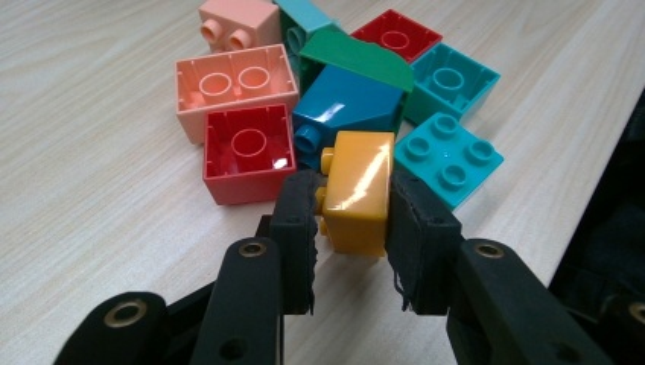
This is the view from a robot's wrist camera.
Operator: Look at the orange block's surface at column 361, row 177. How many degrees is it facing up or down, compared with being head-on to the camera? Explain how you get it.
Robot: Normal (right, down, forward): [-0.05, -0.35, -0.93]
Result: Up by 22°
